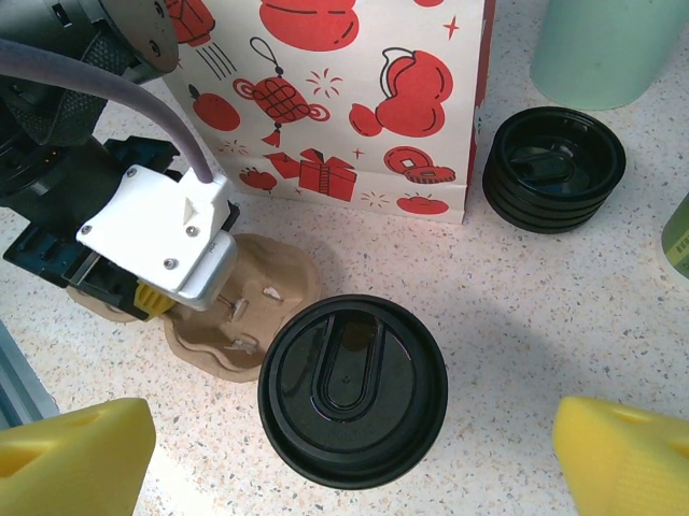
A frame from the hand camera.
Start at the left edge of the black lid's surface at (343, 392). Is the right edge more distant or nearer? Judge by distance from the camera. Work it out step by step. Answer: Normal (right, down, forward): x=-0.16, y=-0.45, z=-0.88
Result: Nearer.
